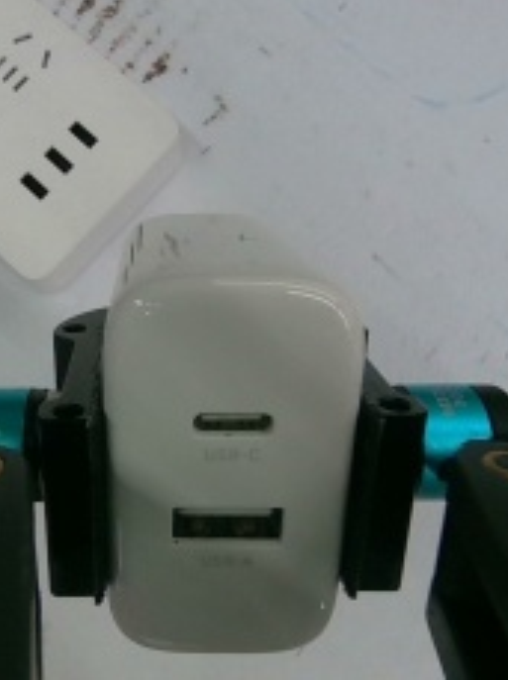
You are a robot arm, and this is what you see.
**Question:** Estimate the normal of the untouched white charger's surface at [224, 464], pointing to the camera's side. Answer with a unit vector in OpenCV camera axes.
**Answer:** x=0.16, y=0.32, z=-0.93

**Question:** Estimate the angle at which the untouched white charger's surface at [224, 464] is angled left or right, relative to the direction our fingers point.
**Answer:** 1 deg left

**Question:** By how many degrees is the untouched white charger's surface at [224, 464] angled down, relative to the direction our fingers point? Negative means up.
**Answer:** 0

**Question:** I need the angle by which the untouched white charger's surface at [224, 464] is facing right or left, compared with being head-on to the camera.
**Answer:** 7 deg right

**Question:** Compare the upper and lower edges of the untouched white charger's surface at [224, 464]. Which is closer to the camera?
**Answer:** upper

